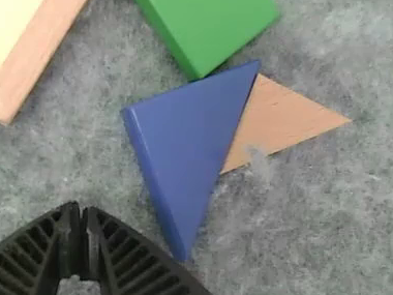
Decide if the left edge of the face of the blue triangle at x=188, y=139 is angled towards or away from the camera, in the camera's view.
Towards

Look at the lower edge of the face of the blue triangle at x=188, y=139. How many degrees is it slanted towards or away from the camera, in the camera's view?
3 deg towards

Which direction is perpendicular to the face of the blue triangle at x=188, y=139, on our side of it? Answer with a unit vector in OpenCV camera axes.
[0.41, -0.03, -0.91]

